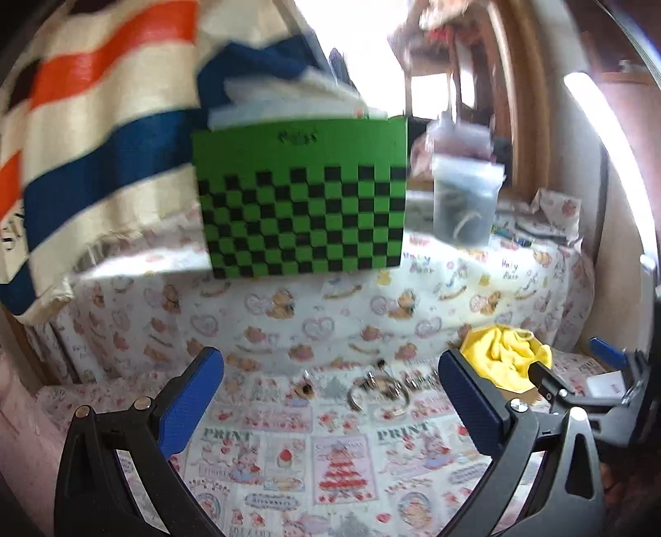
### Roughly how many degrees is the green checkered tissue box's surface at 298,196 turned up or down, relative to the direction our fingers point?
down by 13°

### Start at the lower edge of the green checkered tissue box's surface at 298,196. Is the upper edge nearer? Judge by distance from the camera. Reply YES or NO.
YES

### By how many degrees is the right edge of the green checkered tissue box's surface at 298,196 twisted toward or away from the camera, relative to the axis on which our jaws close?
away from the camera by 4°

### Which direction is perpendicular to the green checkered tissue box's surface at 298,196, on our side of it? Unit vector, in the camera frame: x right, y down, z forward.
[0.09, 0.44, -0.89]

